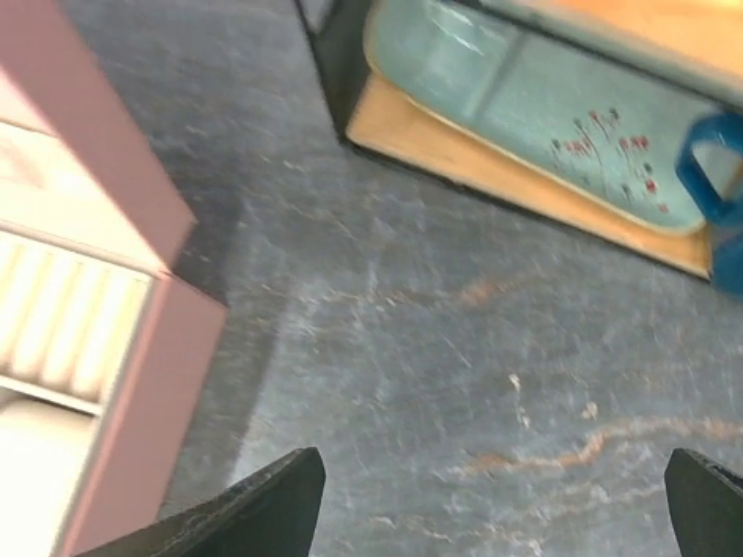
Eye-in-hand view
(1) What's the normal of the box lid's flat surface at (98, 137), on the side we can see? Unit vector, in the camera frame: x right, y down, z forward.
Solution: (0.94, 0.28, -0.19)
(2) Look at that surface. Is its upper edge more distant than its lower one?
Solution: No.
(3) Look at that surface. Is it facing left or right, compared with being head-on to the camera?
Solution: Right.
